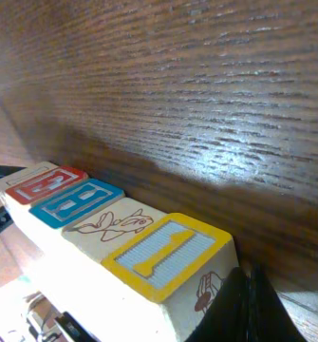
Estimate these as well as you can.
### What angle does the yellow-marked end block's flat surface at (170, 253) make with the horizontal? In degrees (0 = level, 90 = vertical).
90 degrees

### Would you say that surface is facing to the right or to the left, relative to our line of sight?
To the left

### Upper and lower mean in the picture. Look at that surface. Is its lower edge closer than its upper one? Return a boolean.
True

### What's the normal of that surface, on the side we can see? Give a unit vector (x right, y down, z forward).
[-0.25, -0.87, -0.42]

